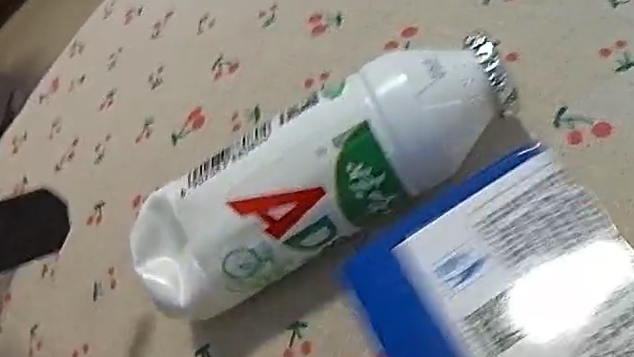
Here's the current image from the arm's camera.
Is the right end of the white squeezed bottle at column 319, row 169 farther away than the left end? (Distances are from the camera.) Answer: nope
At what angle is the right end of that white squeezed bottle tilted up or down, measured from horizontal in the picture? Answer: 31° up
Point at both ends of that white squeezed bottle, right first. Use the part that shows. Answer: column 505, row 66 and column 143, row 286
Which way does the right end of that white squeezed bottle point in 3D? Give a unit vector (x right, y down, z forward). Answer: (0.85, -0.49, -0.18)
